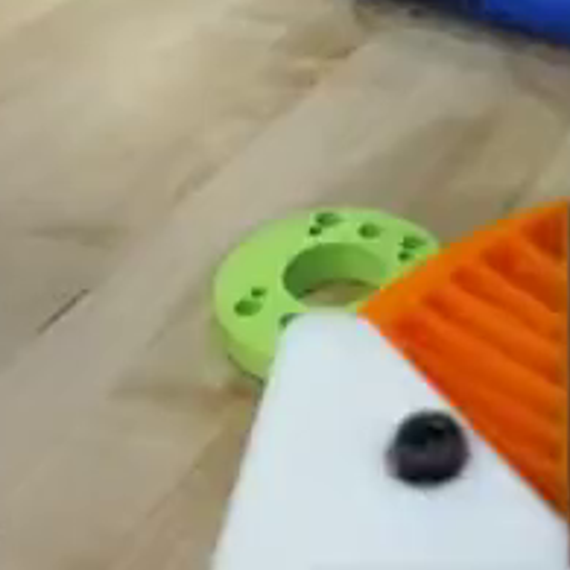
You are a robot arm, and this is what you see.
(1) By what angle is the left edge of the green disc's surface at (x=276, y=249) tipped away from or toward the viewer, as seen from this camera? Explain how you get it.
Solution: Normal (right, down, forward): (-0.12, -0.75, -0.65)
Result: 11 deg away
